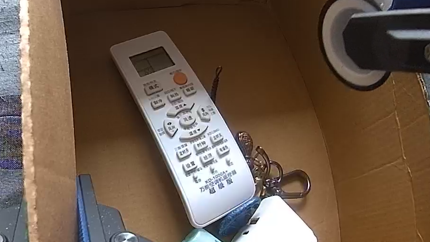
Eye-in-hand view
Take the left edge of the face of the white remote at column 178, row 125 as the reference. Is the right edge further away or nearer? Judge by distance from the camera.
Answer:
Further away
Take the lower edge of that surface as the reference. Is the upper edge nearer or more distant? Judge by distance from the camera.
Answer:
More distant
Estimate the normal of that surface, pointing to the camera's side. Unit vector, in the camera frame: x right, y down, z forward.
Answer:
x=0.29, y=-0.44, z=-0.85
